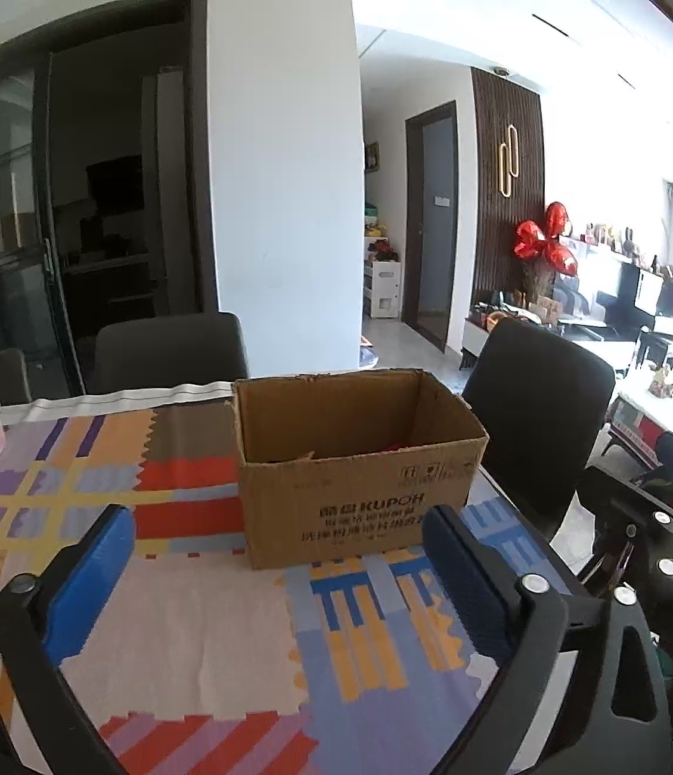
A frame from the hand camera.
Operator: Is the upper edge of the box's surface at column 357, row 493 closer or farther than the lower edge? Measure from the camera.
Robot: Closer
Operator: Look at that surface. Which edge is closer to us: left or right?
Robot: The left edge
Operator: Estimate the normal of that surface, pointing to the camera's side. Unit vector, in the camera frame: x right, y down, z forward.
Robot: [0.24, 0.48, -0.84]
